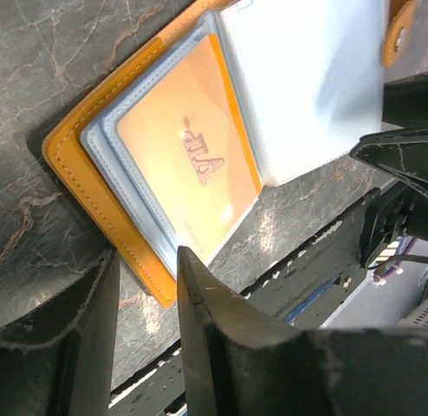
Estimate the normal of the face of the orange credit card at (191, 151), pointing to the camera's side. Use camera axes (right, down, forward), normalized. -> x=0.74, y=0.28, z=-0.61
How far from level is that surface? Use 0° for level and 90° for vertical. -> 3°
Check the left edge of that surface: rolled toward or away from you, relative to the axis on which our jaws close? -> toward
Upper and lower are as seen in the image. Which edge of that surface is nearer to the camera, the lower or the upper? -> upper
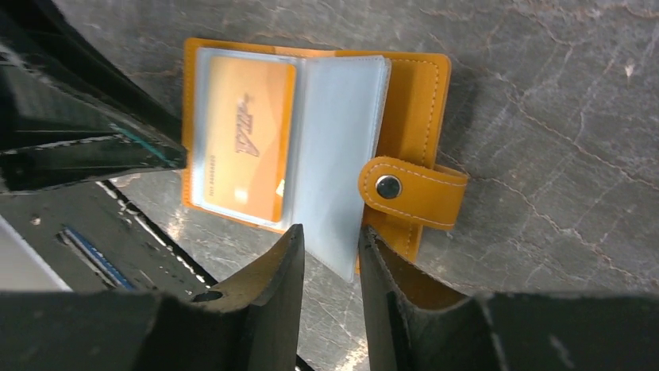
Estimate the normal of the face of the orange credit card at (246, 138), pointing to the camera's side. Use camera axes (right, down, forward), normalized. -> x=-0.41, y=0.17, z=-0.89
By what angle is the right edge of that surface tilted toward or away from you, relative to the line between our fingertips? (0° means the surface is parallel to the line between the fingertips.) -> toward by 23°
